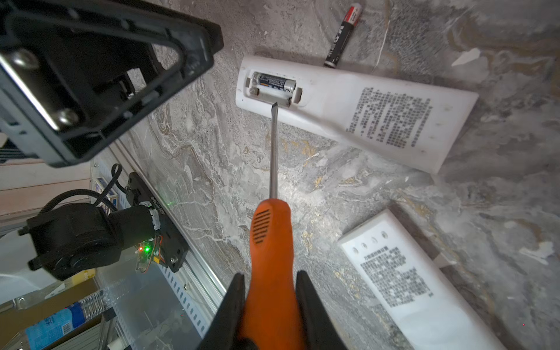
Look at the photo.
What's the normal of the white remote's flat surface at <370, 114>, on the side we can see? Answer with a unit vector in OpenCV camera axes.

[-0.46, 0.16, -0.88]

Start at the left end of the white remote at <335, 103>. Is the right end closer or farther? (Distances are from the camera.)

Closer

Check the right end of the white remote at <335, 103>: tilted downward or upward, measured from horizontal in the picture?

Down

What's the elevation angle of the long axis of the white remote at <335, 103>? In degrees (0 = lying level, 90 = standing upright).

2°

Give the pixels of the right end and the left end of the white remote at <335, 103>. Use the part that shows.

<457, 139> and <238, 73>

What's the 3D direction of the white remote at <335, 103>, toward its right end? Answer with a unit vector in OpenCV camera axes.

[0.83, 0.42, -0.37]

